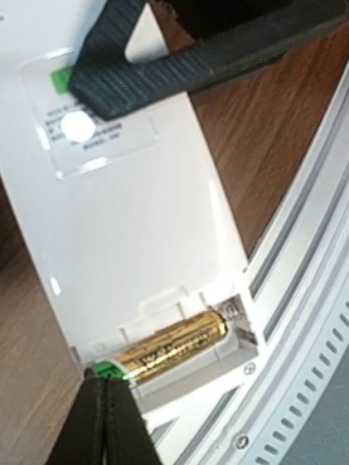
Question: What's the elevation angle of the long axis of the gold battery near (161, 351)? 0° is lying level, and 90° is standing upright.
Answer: 0 degrees

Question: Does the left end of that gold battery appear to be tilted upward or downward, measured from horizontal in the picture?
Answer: Down

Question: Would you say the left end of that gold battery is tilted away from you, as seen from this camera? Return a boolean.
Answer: False

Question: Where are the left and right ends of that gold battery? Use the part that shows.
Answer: (97, 380) and (224, 319)

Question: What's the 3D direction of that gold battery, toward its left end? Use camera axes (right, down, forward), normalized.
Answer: [-0.83, 0.33, -0.45]

